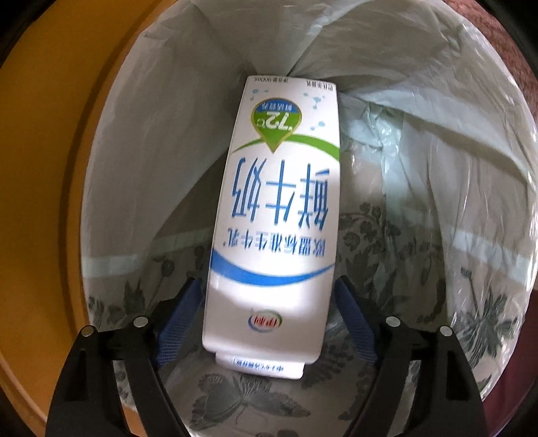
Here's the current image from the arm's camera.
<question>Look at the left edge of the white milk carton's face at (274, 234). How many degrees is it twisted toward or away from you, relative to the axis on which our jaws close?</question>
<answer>Away from me by 6 deg</answer>
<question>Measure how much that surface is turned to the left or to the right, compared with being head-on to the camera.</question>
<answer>To the left by 3 deg</answer>
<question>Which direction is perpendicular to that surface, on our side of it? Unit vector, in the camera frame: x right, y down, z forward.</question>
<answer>x=-0.08, y=-0.15, z=-0.99</answer>
